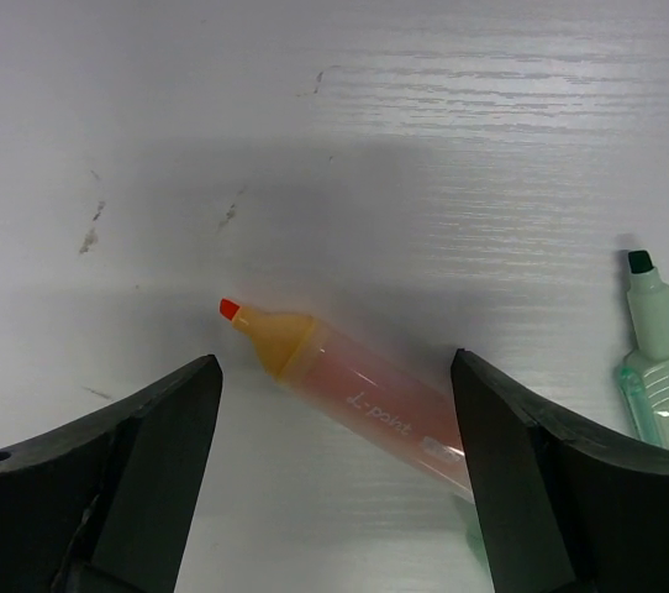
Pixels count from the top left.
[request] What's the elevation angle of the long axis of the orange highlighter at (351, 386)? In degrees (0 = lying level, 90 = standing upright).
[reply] 2 degrees
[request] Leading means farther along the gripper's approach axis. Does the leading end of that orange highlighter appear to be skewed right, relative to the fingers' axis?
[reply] no
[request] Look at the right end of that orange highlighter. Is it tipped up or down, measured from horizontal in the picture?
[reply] down
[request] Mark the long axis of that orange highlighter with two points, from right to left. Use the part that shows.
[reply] (485, 478) and (224, 299)
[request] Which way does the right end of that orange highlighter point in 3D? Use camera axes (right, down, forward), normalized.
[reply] [0.82, 0.57, 0.06]
